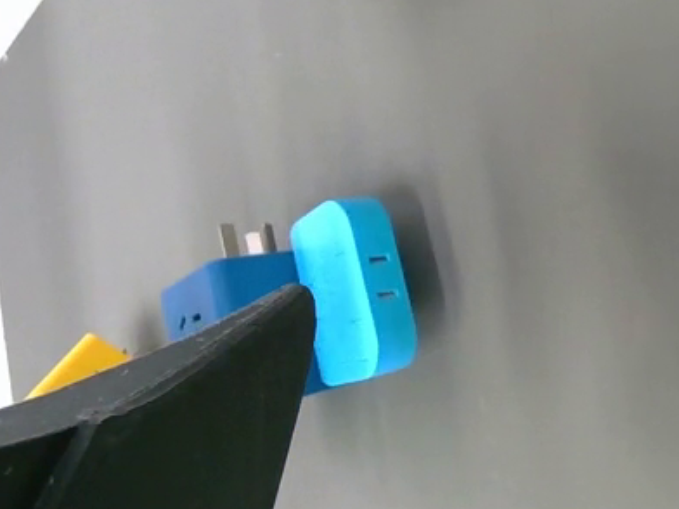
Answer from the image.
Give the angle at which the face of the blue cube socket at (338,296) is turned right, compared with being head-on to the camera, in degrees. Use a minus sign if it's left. -56
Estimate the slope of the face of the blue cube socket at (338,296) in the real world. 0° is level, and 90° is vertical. 1 degree
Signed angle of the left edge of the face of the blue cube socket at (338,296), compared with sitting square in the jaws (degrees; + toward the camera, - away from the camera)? -40
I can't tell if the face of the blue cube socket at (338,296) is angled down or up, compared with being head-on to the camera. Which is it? down
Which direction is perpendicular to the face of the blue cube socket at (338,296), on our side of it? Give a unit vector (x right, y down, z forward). x=-0.82, y=0.09, z=-0.56
